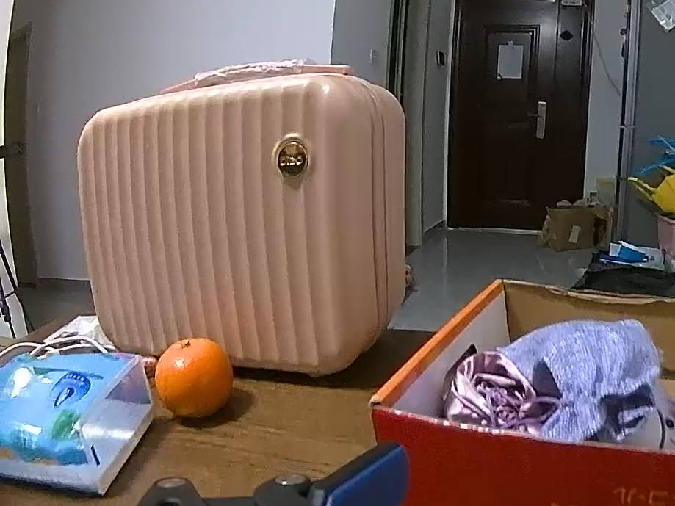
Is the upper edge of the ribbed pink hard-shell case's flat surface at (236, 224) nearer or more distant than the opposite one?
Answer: Nearer
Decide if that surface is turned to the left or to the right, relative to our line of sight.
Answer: Left
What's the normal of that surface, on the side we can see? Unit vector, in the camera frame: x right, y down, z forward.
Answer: x=-0.38, y=0.23, z=-0.90
